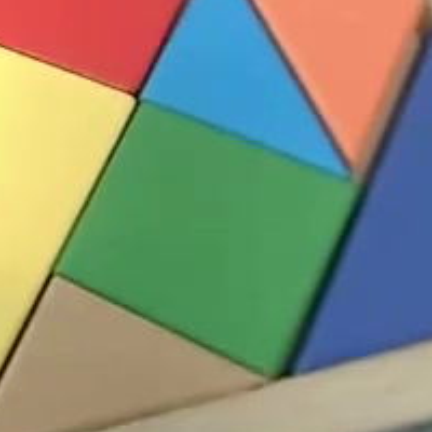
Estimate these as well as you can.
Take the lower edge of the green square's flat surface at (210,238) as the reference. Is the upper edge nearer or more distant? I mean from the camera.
more distant
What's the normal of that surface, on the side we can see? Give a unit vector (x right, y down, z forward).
(0.20, -0.36, -0.91)
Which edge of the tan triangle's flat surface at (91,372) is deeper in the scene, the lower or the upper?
the upper edge
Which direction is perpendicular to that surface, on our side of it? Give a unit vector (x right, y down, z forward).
(0.20, -0.34, -0.92)
